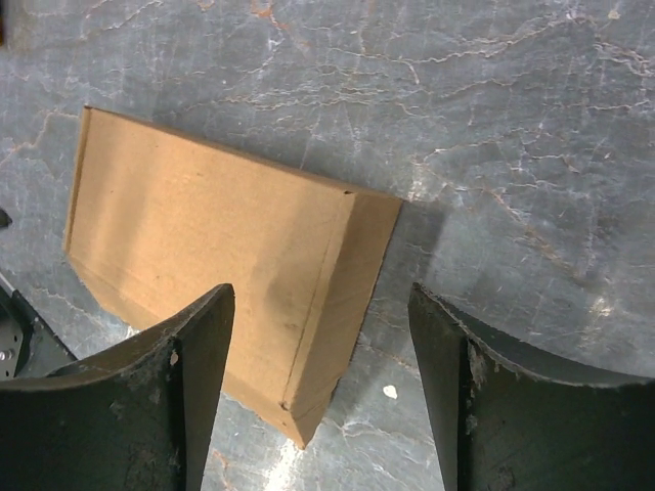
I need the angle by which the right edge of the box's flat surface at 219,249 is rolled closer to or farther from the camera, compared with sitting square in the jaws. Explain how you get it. Normal (right, down, forward): (-0.49, 0.03, -0.87)
Line between the fingertips: (1.00, -0.01, 0.01)
Result: Closer to the camera by 30 deg.
